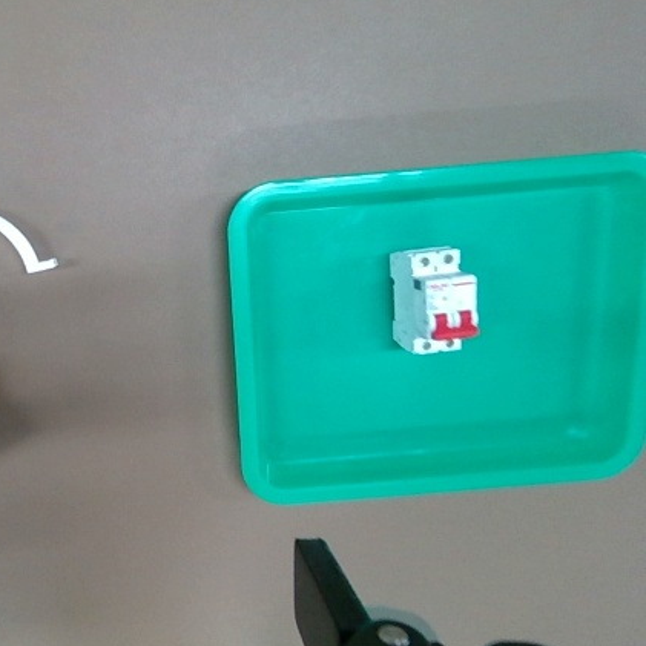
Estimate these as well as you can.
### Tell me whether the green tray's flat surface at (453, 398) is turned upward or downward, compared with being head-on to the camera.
Down

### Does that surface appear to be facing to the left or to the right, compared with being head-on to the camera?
Right

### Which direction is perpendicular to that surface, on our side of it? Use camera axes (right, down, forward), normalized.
(0.25, 0.21, -0.94)

